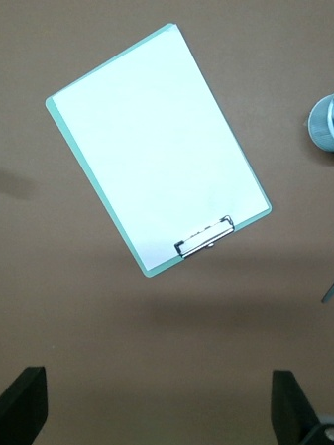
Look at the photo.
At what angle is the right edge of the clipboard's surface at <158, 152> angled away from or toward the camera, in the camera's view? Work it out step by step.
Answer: Normal (right, down, forward): (-0.10, 0.11, -0.99)
Result: 7 degrees toward
